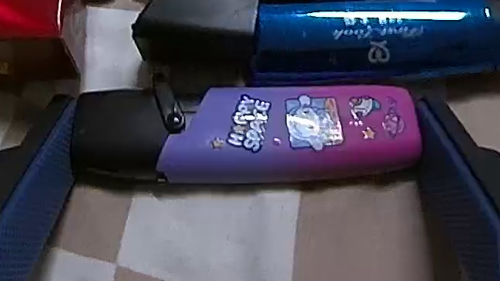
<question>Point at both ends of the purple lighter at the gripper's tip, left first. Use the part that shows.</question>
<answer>x=72, y=133 and x=419, y=127</answer>
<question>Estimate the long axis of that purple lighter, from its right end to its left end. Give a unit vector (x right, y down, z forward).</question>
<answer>(-1.00, 0.02, -0.04)</answer>
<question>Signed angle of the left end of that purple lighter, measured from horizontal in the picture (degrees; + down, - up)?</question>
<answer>1</answer>
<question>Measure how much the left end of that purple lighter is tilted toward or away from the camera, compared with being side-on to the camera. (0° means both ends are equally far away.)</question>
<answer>toward by 2 degrees</answer>
